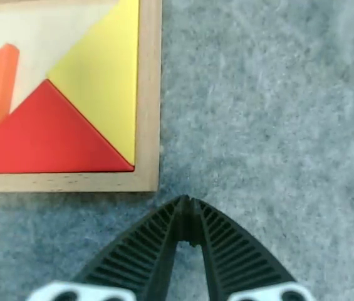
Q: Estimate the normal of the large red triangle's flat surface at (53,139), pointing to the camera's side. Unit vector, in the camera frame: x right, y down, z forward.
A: x=-0.21, y=-0.14, z=-0.97
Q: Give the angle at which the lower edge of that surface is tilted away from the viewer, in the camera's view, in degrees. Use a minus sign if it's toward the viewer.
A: -12
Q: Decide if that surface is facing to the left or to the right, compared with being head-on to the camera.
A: left
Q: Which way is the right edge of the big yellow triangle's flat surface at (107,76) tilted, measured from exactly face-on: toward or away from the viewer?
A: toward
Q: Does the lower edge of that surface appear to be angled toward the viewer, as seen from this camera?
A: yep
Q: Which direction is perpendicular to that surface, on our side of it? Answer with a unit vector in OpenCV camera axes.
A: x=-0.18, y=-0.16, z=-0.97
